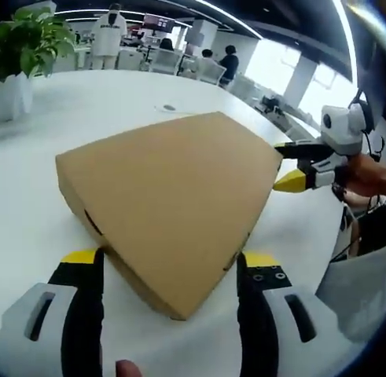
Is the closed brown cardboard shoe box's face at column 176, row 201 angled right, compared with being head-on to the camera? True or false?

True.

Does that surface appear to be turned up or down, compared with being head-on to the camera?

Up.

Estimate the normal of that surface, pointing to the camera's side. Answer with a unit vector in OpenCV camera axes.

[0.36, -0.62, -0.70]

